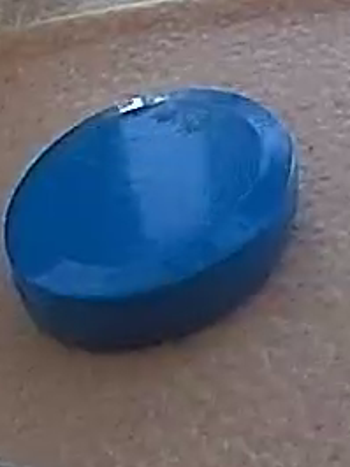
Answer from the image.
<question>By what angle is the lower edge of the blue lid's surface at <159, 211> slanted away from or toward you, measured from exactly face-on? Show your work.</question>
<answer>Normal (right, down, forward): x=-0.16, y=-0.70, z=-0.70
Result: toward me by 46 deg</answer>
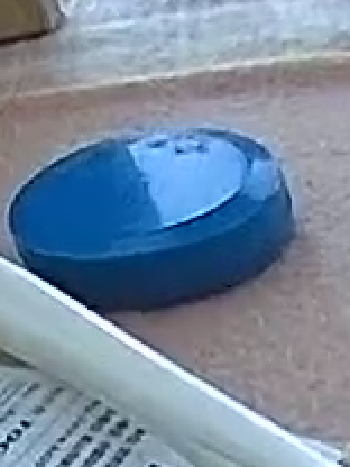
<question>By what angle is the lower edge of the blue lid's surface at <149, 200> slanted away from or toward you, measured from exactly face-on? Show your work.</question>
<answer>Normal (right, down, forward): x=-0.25, y=-0.80, z=-0.55
Result: toward me by 57 deg</answer>
